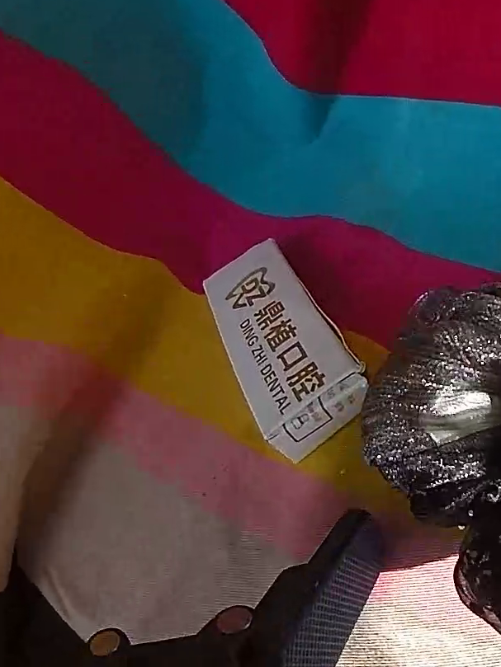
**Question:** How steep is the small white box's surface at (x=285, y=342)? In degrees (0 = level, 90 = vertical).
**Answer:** 5 deg

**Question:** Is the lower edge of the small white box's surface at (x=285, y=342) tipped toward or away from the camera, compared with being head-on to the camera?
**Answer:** toward

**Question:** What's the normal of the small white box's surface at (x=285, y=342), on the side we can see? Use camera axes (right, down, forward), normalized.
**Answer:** x=-0.47, y=-0.58, z=-0.67

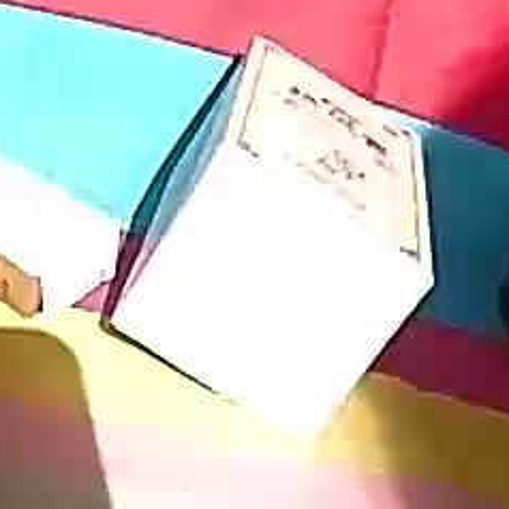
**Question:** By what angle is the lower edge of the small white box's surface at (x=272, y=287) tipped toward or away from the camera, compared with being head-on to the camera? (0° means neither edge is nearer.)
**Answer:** away by 20 deg

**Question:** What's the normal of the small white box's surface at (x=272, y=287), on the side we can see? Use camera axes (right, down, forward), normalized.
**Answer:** x=-0.13, y=0.32, z=-0.94

